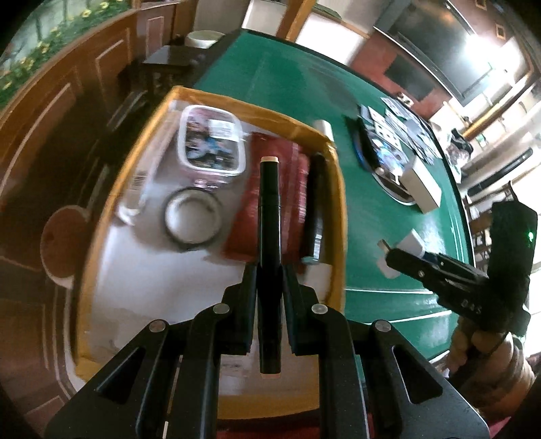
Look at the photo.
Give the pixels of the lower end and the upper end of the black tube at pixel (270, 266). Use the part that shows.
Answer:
(271, 374) and (269, 157)
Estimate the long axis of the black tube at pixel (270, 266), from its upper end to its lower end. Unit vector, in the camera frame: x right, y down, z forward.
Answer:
(0.01, 0.95, -0.32)
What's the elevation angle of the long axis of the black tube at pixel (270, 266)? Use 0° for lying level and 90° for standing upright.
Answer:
3 degrees
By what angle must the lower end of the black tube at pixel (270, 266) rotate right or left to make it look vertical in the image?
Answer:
0 degrees
